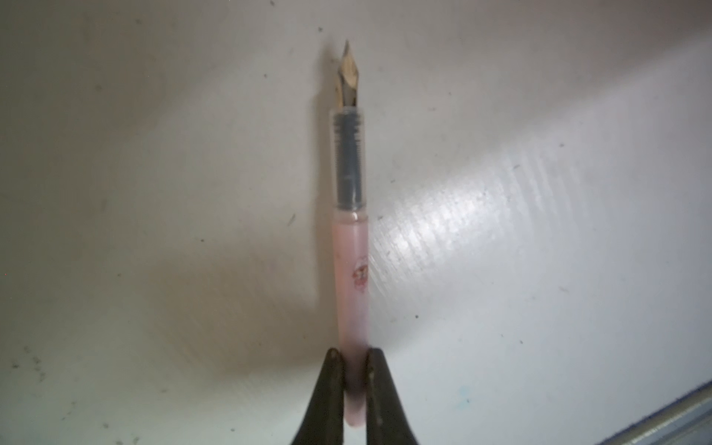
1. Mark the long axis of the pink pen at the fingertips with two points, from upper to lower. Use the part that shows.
(x=345, y=41) and (x=356, y=426)
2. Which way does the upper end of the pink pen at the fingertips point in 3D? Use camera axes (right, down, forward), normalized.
x=-0.03, y=-0.98, z=-0.21
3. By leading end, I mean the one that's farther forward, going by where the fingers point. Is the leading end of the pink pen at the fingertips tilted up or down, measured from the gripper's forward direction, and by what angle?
up by 75°
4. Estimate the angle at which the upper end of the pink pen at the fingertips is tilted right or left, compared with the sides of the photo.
left by 2°
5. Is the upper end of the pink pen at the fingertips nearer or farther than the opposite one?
nearer
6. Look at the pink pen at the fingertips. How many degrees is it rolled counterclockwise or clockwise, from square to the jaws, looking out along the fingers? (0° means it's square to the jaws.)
counterclockwise by 1°
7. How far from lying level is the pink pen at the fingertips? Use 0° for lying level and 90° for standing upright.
4°
